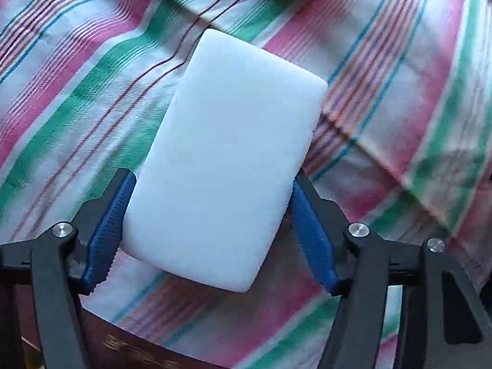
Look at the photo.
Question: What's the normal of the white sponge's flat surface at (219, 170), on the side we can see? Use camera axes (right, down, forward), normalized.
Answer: (0.17, 0.13, -0.98)

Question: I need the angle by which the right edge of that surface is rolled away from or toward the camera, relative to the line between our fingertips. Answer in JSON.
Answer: {"direction": "away", "degrees": 1}

